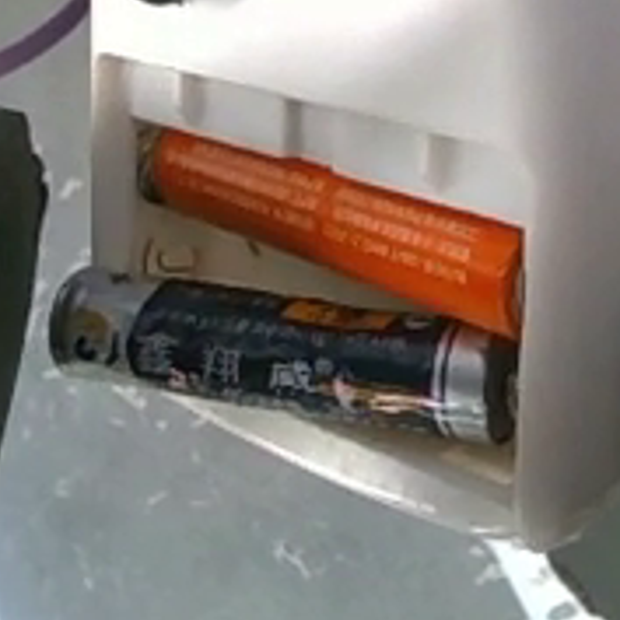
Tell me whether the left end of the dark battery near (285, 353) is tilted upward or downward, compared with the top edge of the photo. upward
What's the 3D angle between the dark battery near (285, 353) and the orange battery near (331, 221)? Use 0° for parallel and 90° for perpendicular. 11 deg
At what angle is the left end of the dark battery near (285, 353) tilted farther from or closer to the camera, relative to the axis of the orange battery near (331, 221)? 4 deg closer to the camera
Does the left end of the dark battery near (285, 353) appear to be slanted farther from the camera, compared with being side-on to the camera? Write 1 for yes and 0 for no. 1
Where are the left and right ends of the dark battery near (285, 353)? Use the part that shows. (51, 312) and (518, 392)
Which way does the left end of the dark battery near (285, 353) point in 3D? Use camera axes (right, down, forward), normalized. (-0.79, -0.12, 0.59)
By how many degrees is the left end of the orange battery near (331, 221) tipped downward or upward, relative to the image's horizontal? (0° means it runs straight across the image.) 19 deg upward
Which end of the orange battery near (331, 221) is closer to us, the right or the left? the right end
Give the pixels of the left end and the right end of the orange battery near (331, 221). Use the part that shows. (132, 152) and (530, 290)
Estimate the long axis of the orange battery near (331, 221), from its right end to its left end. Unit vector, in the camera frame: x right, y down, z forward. (-0.70, -0.28, 0.65)
